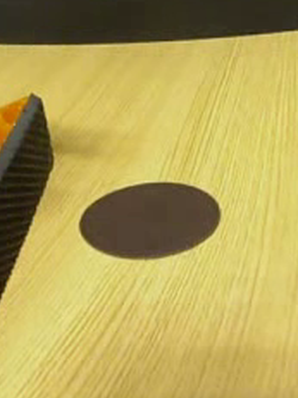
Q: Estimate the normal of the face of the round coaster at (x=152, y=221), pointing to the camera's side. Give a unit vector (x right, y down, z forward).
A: (-0.19, -0.74, -0.65)
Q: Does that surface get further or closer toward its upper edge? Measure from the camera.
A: Further
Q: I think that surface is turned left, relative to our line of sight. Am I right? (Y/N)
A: Y
